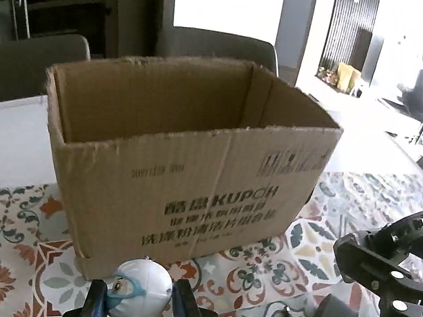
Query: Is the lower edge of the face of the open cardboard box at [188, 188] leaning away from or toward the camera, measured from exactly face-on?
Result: Away from the camera
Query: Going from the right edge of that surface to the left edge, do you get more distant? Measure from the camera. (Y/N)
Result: N
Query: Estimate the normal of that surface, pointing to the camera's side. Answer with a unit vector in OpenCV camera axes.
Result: (0.42, 0.61, -0.67)
